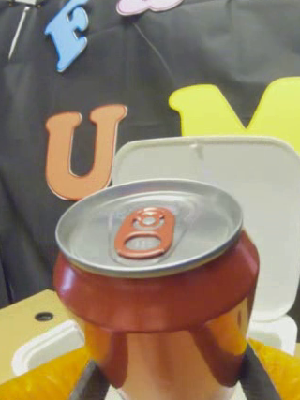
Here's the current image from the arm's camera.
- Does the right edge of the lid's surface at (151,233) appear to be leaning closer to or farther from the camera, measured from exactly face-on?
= closer
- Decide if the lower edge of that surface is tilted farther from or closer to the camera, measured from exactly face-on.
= closer
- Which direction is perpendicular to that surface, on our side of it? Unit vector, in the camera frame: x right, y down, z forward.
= x=-0.14, y=-0.85, z=-0.50
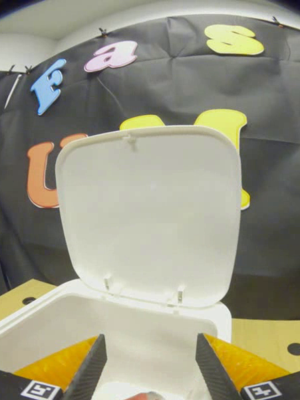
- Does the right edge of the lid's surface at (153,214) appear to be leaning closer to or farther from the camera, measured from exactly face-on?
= closer
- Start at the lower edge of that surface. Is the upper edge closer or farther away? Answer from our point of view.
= closer
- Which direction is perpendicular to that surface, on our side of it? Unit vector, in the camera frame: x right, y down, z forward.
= x=-0.35, y=0.09, z=-0.93
